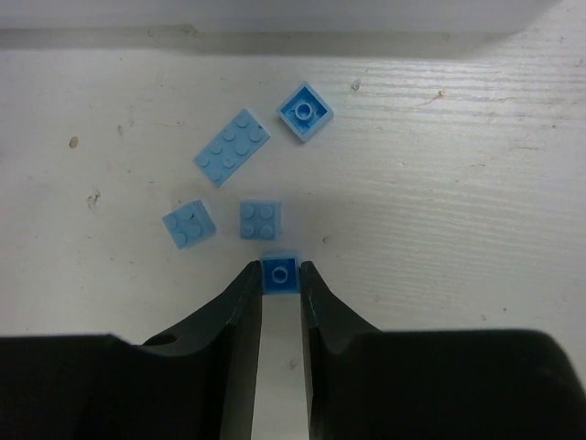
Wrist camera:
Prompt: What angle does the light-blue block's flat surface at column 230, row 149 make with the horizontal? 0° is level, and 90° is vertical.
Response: 1 degree

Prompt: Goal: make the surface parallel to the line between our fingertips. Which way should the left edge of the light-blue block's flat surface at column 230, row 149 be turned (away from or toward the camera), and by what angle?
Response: turn it toward the camera by 8 degrees

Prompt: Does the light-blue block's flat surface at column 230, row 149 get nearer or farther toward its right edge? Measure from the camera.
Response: nearer

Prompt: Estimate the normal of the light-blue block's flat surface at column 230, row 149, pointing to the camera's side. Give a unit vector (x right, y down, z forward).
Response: (-0.14, 0.15, -0.98)

